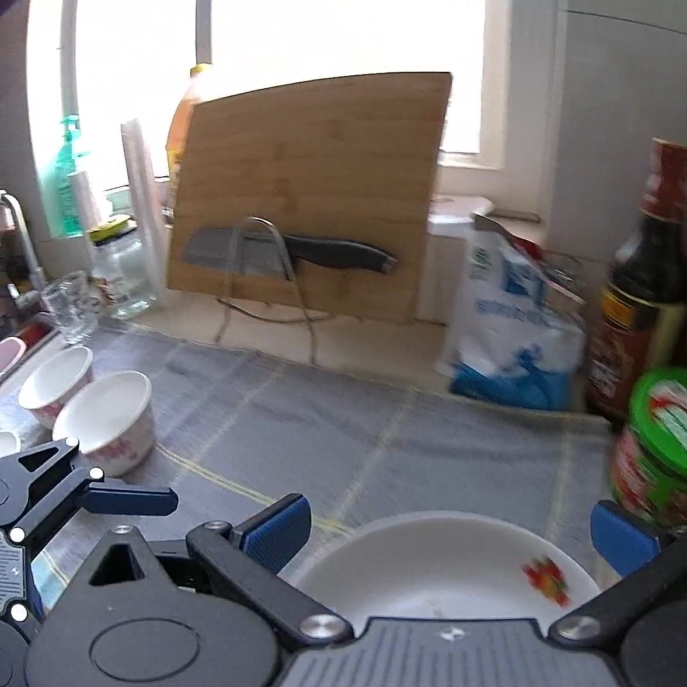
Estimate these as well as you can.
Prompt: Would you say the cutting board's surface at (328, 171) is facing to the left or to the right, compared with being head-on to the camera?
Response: left

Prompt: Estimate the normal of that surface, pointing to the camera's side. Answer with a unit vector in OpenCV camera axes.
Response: x=-0.49, y=0.12, z=-0.86

